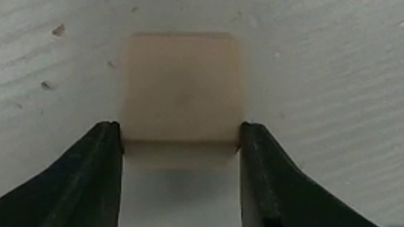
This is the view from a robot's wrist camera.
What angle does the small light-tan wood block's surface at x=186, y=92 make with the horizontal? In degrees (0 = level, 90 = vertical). 21 deg
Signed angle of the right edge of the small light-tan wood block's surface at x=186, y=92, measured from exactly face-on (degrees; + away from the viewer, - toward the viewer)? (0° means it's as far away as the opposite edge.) 2
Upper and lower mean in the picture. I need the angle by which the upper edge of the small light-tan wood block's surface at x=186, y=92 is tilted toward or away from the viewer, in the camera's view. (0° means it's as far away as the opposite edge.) Toward the viewer by 1 deg
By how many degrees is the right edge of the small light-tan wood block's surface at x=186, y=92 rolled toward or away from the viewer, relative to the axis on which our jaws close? Away from the viewer by 3 deg
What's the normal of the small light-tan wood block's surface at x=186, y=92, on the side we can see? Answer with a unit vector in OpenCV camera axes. x=0.05, y=0.05, z=-1.00
